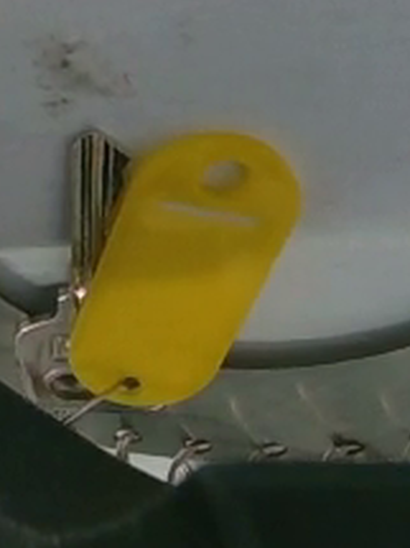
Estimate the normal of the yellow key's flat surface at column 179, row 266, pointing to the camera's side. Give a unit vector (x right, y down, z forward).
[0.12, 0.63, -0.77]

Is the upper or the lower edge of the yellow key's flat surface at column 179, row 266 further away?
lower

